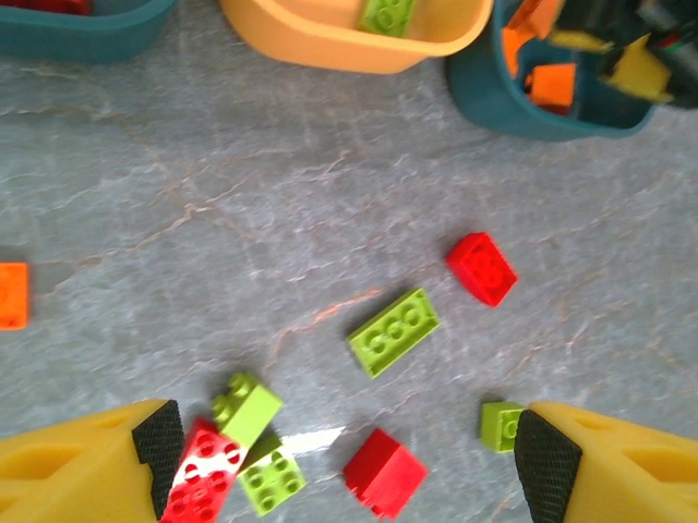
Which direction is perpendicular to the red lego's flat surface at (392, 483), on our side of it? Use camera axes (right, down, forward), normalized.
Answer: x=0.42, y=0.00, z=-0.91
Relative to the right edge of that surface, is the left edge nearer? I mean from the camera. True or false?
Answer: true
